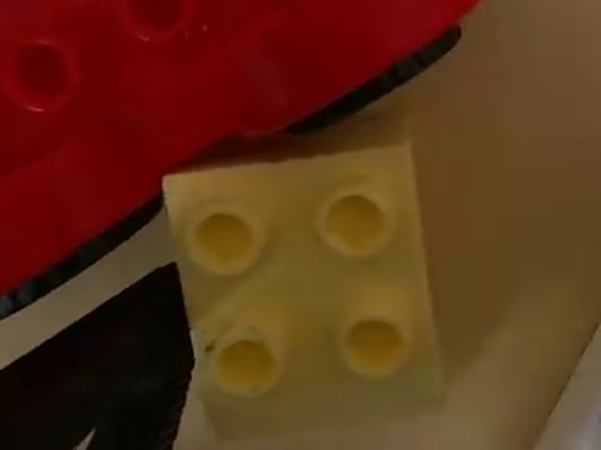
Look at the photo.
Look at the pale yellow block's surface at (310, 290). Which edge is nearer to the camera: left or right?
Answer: Right.
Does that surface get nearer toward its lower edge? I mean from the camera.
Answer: No.
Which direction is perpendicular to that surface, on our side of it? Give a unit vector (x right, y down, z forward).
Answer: [-0.15, 0.32, -0.94]
